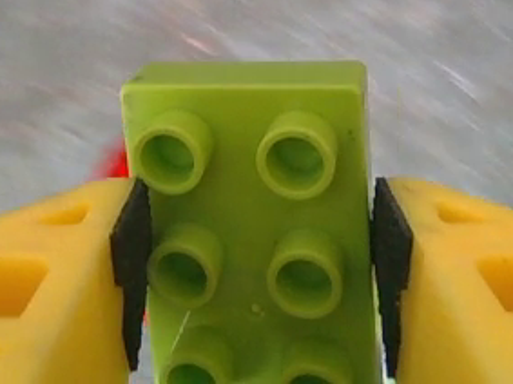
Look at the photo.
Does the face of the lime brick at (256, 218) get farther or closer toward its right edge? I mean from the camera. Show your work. Normal (right, down, forward): (-0.18, 0.46, -0.87)
Result: Closer
